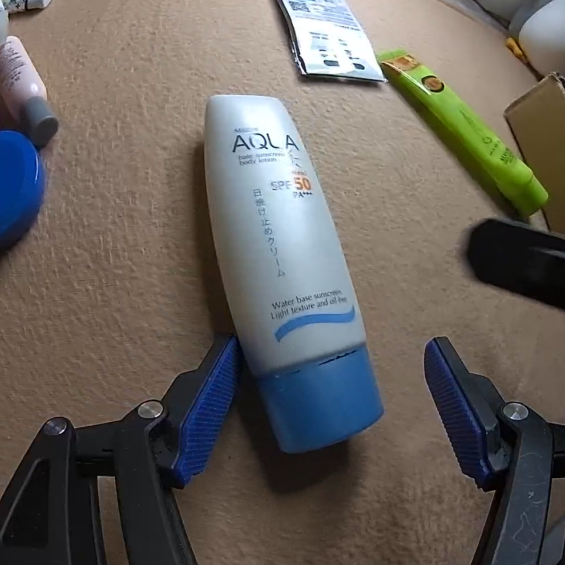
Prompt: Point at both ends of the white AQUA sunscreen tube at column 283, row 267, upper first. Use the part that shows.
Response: column 244, row 88 and column 333, row 444

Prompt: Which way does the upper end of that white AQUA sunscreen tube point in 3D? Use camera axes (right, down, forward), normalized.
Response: (-0.24, -0.95, 0.18)

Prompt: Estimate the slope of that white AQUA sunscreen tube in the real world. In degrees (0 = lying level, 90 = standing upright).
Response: 2°

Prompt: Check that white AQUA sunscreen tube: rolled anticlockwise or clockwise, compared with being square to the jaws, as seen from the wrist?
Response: anticlockwise

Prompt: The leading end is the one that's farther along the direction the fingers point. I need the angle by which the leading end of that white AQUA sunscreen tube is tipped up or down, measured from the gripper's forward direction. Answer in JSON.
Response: {"direction": "up", "degrees": 60}

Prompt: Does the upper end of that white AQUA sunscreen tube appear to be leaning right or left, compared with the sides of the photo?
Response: left

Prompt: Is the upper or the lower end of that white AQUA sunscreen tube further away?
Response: the upper end

